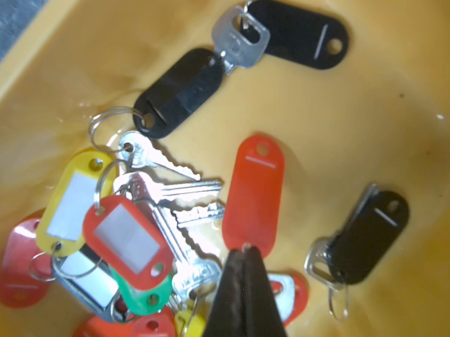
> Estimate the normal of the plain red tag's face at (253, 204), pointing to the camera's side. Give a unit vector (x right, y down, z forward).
x=-0.02, y=0.02, z=-1.00
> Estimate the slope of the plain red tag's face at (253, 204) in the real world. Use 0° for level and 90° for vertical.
17°
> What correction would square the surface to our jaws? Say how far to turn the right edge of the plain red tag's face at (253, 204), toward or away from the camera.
turn it toward the camera by 3°
